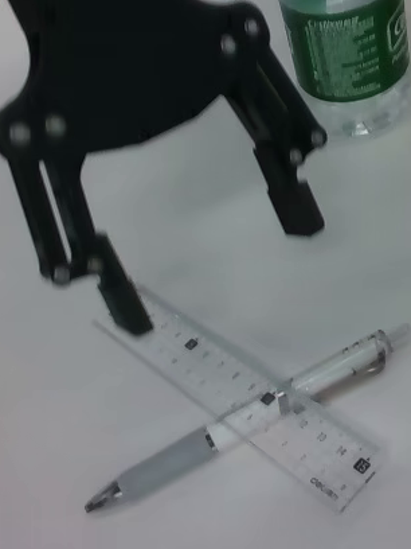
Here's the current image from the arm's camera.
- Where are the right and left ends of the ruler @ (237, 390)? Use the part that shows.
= (366, 487) and (113, 298)
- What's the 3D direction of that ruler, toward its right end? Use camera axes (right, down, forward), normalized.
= (0.67, 0.43, -0.60)
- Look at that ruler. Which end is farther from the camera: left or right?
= left
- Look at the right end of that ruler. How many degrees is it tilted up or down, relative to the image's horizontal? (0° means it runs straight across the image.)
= down by 37°
